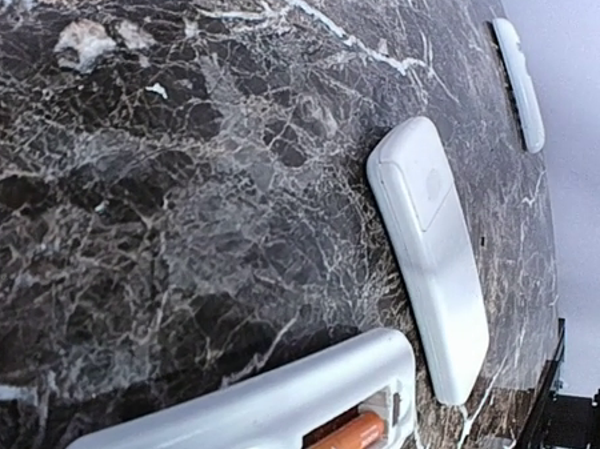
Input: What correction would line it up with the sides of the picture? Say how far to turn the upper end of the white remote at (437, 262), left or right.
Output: turn it 15 degrees right
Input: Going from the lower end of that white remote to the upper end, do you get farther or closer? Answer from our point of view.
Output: closer
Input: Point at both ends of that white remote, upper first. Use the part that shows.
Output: (392, 125) and (466, 403)
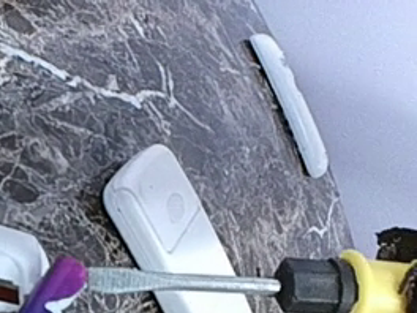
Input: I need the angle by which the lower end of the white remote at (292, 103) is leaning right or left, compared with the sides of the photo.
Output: 24 degrees right
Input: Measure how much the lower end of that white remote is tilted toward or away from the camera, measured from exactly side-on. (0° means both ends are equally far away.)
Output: 6 degrees toward
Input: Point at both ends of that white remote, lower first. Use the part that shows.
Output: (321, 175) and (258, 33)
